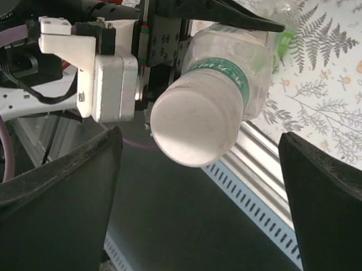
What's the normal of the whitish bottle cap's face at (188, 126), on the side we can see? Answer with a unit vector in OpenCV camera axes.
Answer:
x=-0.31, y=0.33, z=-0.89
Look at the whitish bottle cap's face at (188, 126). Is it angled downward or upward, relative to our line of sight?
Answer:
Downward
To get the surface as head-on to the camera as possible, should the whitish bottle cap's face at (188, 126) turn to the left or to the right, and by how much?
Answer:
Turn it 17 deg to the right
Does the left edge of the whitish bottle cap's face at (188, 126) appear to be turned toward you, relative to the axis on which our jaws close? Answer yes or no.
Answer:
No
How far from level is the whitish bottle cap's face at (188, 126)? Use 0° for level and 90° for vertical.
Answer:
28 deg
